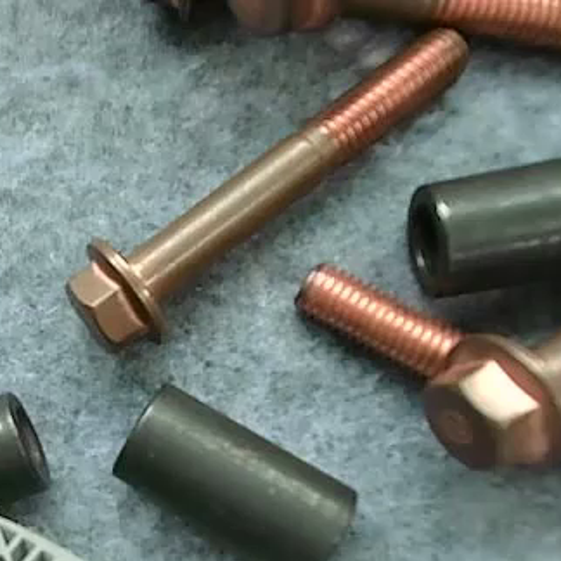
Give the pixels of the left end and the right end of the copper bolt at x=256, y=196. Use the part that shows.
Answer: x=86, y=323 and x=464, y=41
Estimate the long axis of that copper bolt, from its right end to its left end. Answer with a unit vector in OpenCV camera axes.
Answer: x=-0.74, y=0.57, z=-0.37
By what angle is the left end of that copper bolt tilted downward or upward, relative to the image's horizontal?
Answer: 37° down
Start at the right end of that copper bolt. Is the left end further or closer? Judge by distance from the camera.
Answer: closer
